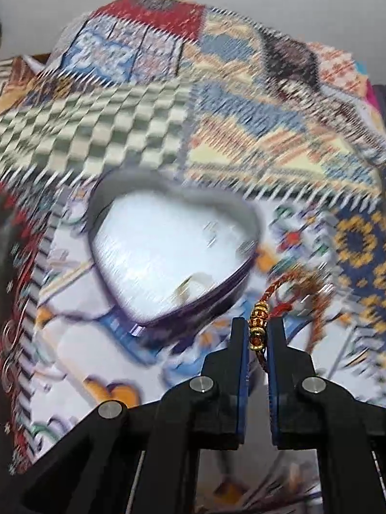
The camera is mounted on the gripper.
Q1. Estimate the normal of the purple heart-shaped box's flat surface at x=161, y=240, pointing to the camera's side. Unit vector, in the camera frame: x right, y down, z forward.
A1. (0.14, -0.54, -0.83)

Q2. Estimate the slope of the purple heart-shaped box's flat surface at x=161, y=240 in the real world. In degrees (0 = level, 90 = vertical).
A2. 2°

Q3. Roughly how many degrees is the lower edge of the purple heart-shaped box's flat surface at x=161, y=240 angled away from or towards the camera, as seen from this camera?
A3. 36° towards

